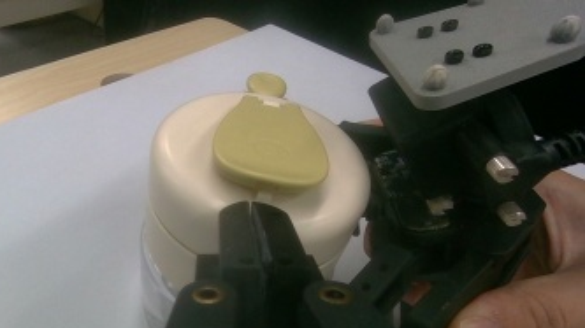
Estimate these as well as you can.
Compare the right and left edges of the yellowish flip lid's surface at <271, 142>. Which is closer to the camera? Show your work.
Normal (right, down, forward): (0.24, -0.75, -0.62)
Result: left
